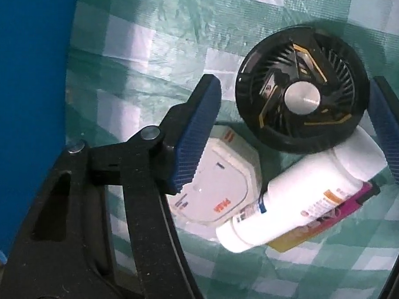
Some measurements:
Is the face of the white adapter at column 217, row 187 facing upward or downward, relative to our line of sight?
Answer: downward
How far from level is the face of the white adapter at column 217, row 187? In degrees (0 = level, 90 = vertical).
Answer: 1 degree
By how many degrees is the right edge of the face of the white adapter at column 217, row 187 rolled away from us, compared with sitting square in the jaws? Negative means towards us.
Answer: -1
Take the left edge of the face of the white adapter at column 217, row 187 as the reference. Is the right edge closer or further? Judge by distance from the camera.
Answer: closer
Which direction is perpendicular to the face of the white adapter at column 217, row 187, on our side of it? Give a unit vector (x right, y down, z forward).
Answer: (-0.33, 0.45, -0.83)
